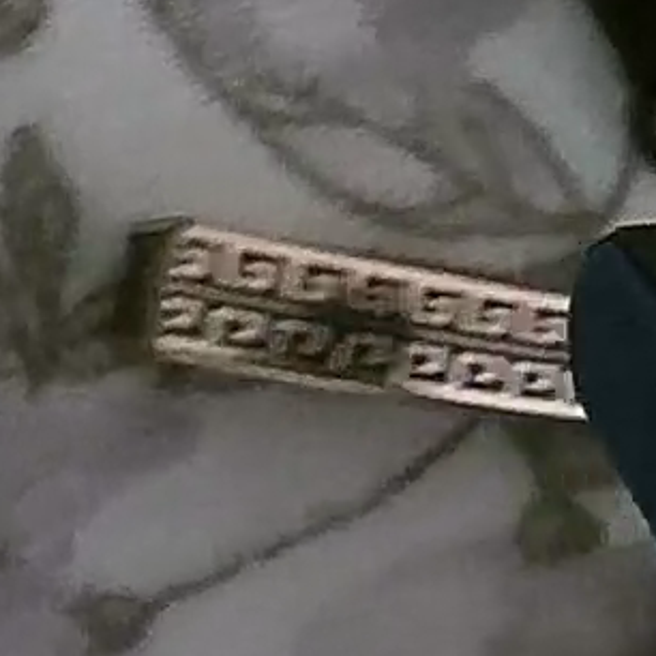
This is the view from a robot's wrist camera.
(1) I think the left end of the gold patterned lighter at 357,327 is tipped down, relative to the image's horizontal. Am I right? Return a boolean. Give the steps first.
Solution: Ends: left 122,283; right 593,363
Result: false
